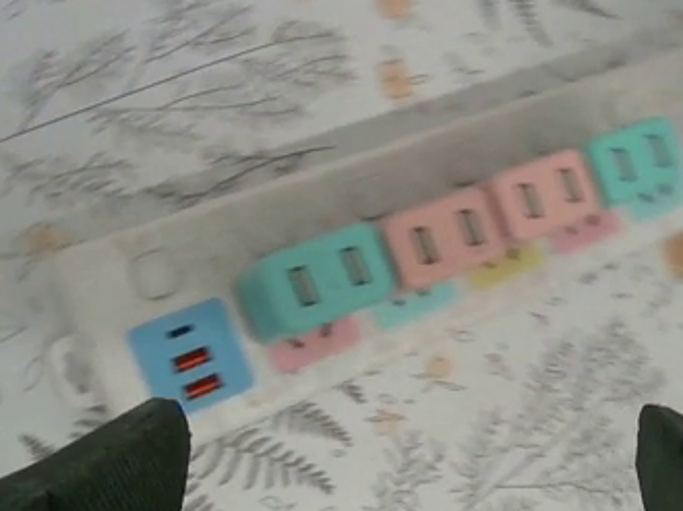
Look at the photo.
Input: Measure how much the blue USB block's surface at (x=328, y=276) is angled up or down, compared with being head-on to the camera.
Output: Up by 9 degrees
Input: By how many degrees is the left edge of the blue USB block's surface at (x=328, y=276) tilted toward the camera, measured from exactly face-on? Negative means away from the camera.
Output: 16
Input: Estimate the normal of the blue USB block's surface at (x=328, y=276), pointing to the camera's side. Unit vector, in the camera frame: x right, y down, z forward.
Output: x=0.29, y=-0.18, z=-0.94
